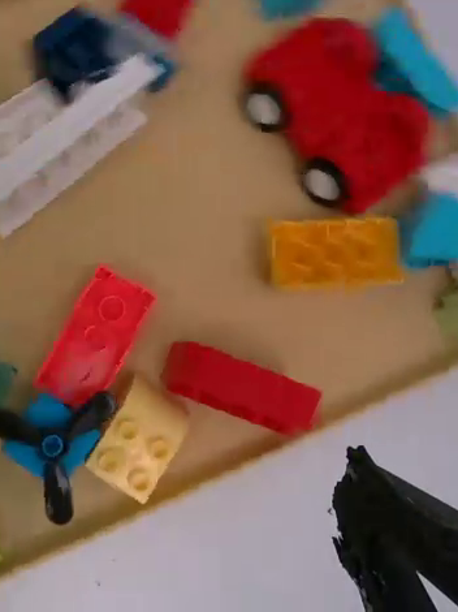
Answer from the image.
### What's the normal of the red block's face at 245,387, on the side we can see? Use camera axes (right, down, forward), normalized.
(0.36, -0.15, -0.92)

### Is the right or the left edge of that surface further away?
the right edge

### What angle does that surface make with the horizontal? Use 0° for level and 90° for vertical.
4°

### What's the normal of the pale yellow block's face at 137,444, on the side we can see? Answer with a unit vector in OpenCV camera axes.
(0.42, -0.17, -0.89)

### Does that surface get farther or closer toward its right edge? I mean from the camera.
farther

